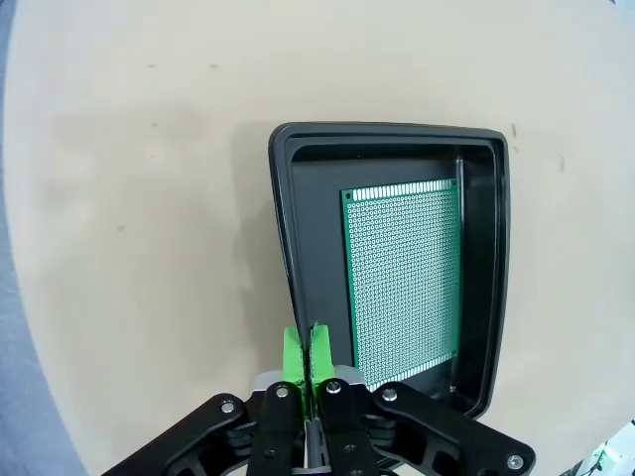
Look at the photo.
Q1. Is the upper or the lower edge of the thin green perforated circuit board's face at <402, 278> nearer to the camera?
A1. Upper.

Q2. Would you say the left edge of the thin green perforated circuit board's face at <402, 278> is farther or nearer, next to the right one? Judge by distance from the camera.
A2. Nearer.

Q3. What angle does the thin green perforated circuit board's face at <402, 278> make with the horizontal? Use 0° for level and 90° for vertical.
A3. 7 degrees.

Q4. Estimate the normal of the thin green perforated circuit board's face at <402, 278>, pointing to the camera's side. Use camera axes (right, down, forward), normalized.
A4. x=0.36, y=0.15, z=-0.92

